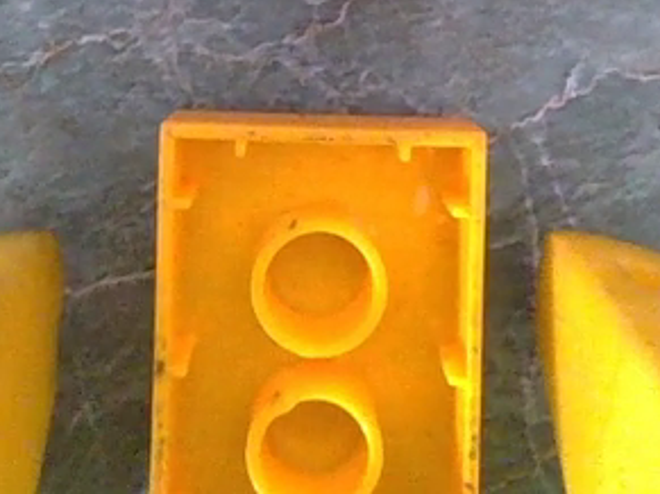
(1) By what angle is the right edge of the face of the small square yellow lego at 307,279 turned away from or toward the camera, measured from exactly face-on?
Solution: 0 degrees
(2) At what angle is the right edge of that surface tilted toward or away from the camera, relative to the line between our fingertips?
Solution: 0 degrees
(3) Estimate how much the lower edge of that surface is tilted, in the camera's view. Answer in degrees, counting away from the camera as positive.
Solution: 19
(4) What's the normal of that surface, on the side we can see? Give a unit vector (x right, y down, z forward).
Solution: x=0.03, y=0.30, z=-0.95
